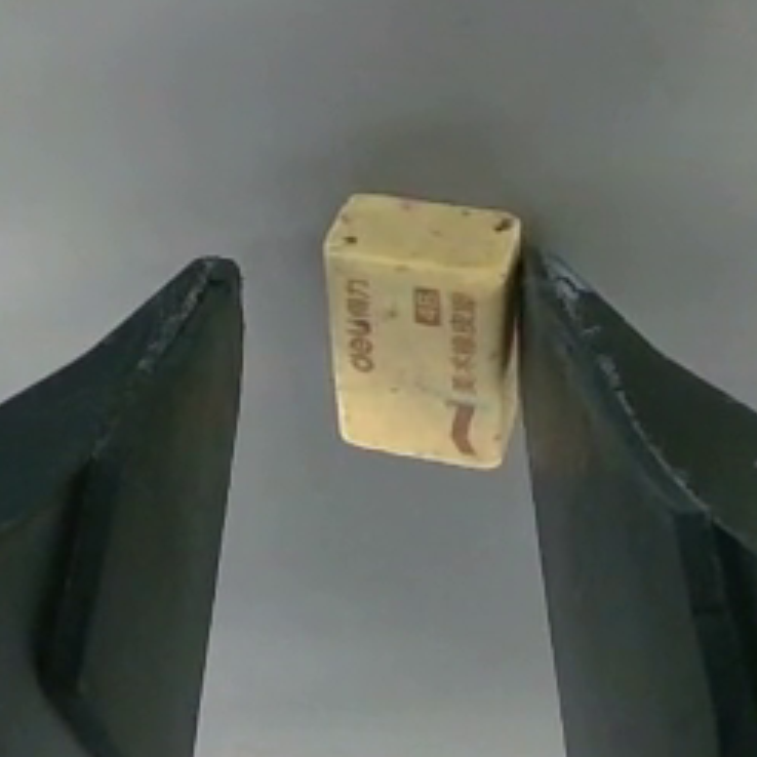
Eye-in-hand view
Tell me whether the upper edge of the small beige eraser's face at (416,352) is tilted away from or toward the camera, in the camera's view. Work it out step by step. Normal (right, down, forward): [-0.26, 0.65, -0.72]
Result: toward
